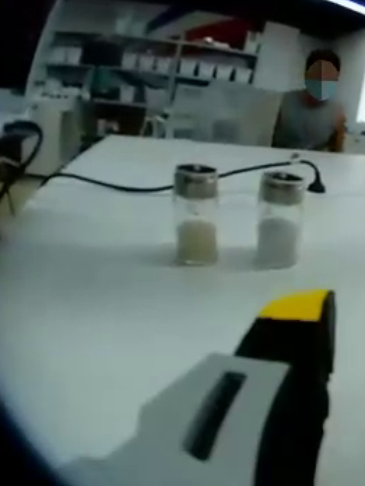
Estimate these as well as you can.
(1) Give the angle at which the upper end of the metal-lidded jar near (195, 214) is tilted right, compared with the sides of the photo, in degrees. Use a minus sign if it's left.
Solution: 0
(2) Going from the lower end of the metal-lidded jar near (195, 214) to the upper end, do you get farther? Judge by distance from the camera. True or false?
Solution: false
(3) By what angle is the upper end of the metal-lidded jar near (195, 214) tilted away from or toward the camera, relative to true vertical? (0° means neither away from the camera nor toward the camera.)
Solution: toward the camera by 2°
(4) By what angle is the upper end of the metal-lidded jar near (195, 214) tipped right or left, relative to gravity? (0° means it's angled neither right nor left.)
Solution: right by 1°
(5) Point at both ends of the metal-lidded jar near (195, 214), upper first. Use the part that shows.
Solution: (197, 164) and (197, 264)
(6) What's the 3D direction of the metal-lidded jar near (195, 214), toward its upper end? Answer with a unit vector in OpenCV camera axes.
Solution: [-0.02, -0.88, -0.48]
